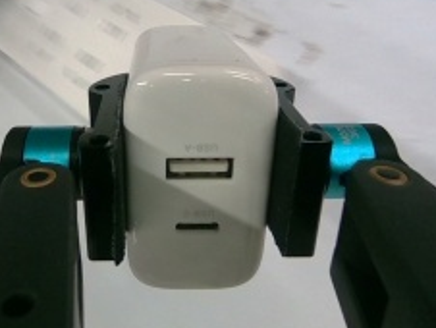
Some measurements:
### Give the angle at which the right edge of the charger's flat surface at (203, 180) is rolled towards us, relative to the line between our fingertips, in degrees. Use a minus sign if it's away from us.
0

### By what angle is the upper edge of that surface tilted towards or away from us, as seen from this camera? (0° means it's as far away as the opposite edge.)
26 degrees towards us.

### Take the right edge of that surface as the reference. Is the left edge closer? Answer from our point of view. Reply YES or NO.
YES

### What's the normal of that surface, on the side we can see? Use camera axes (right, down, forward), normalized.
x=0.16, y=0.40, z=-0.90

